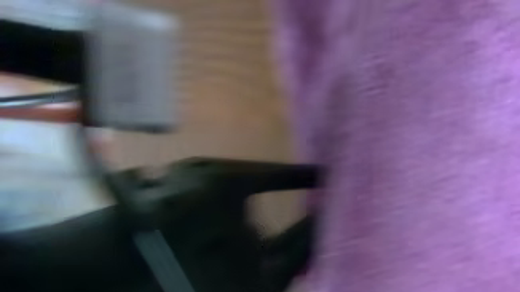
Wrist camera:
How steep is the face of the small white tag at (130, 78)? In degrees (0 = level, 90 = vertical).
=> 82 degrees
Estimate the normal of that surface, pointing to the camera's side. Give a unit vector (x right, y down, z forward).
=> x=0.22, y=0.01, z=-0.98
